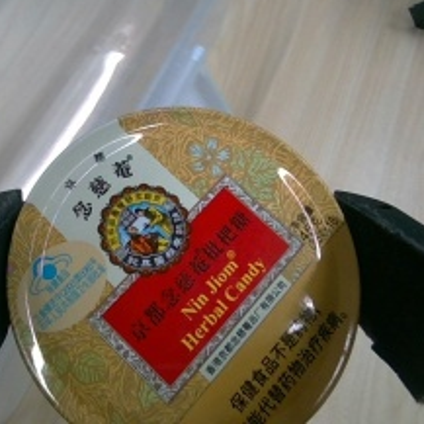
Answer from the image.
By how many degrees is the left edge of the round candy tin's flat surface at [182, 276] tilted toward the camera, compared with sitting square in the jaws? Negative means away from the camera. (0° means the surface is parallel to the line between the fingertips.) 2
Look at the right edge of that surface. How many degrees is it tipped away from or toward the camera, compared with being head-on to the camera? away by 7 degrees
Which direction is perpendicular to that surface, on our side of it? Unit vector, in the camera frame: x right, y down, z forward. x=0.19, y=-0.17, z=-0.97
